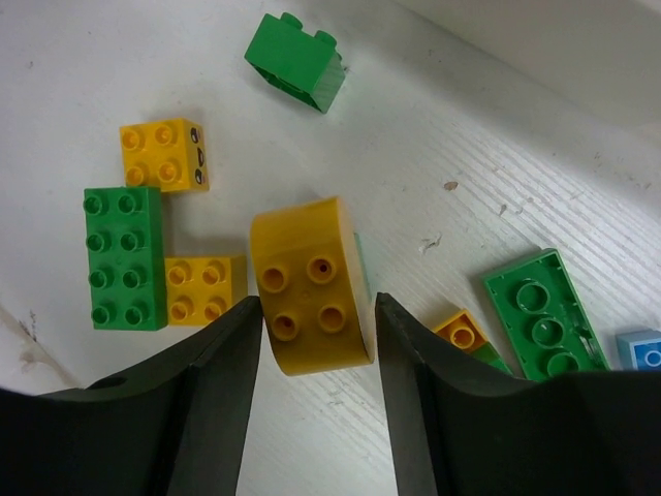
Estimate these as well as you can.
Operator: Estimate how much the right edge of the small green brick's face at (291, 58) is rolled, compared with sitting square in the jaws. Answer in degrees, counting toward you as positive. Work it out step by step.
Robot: Normal (right, down, forward): (-0.15, 0.08, -0.99)
Line between the fingertips: (1.00, -0.01, -0.01)
Result: 8
